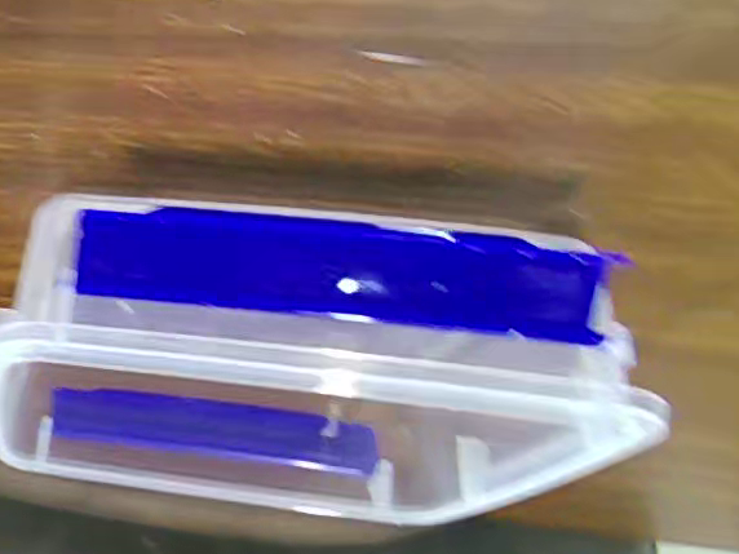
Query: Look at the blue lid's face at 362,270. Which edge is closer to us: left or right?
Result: left
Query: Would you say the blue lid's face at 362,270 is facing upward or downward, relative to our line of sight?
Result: up
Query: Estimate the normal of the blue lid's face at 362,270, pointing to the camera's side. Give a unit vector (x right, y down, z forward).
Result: [0.35, -0.30, -0.88]
